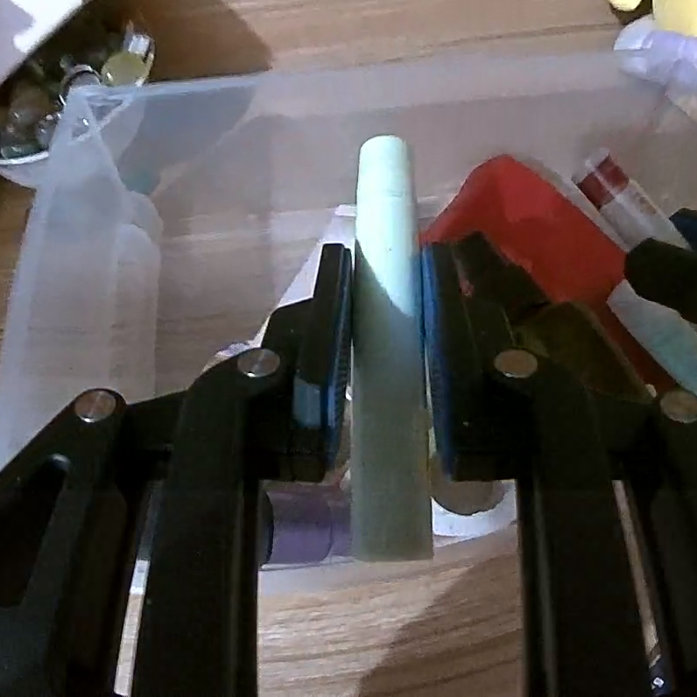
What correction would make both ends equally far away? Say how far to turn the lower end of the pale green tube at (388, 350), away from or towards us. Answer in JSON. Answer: {"turn": "away", "degrees": 13}
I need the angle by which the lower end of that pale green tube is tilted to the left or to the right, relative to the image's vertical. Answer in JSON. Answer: {"direction": "right", "degrees": 1}
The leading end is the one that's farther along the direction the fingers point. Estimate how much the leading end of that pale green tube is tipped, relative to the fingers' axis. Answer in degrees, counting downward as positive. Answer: -40
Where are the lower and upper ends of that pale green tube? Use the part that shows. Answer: (393, 560) and (384, 136)
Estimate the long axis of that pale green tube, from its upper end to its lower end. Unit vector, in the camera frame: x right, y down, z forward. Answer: x=-0.01, y=0.98, z=-0.20
